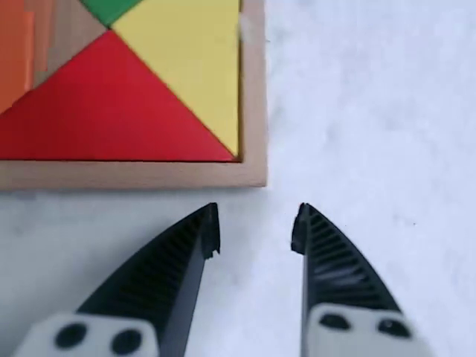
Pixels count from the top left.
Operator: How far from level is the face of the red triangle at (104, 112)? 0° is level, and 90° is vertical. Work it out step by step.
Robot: Normal (right, down, forward): x=0.18, y=-0.08, z=-0.98
Up: x=0.16, y=-0.08, z=-0.98
Result: 1 degree
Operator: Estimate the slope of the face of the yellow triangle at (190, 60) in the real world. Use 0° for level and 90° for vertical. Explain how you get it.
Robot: Normal (right, down, forward): x=0.17, y=-0.08, z=-0.98
Up: x=0.16, y=-0.08, z=-0.98
Result: 1 degree
